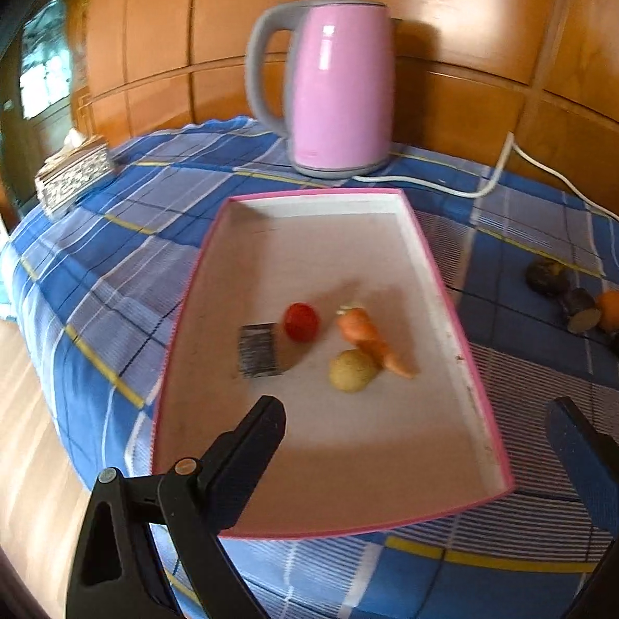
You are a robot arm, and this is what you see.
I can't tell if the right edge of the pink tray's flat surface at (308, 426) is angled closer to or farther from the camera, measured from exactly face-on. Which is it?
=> Closer
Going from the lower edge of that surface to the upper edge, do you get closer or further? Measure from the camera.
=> Further
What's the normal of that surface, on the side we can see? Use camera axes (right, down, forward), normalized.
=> (-0.10, -0.66, -0.74)
